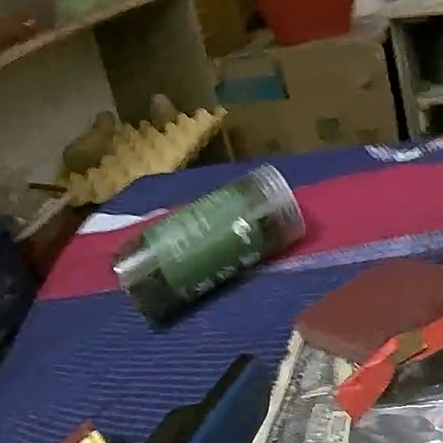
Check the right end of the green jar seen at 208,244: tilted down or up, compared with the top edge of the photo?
up

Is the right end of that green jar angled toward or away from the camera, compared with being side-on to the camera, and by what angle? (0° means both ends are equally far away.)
away from the camera by 5°

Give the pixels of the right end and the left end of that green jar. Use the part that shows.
293,194 and 126,297

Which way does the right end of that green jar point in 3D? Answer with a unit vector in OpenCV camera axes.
x=0.86, y=-0.49, z=0.13

